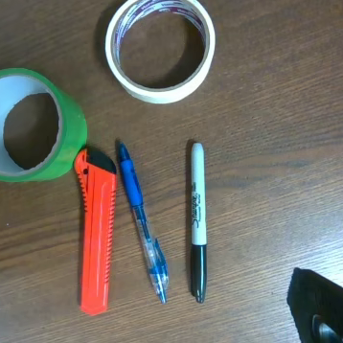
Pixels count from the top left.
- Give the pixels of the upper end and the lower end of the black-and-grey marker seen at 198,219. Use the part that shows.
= 197,143 and 199,302
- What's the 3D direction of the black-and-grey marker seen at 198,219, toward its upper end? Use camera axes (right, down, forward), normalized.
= (-0.01, -1.00, 0.01)
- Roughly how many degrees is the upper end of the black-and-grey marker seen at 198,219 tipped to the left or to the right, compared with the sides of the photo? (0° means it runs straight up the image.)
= 1° left
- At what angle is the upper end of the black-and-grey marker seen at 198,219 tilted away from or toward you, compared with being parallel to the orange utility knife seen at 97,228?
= 3° away
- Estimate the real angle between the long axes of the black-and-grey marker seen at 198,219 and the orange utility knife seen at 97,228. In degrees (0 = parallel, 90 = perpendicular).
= 4°
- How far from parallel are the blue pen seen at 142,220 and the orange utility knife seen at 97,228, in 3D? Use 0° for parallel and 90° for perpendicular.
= 18°
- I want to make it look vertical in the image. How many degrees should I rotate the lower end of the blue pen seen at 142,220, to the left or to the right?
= turn it 17° left
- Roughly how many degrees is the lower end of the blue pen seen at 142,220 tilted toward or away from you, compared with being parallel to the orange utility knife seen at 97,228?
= 3° toward
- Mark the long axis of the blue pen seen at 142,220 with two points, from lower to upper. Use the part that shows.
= 167,302 and 118,143
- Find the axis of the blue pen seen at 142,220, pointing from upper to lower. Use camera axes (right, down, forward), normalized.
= (0.29, 0.96, 0.03)
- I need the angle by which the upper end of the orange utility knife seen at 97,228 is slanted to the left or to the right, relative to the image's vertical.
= 0°
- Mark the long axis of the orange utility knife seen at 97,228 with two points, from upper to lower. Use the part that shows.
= 97,149 and 96,314
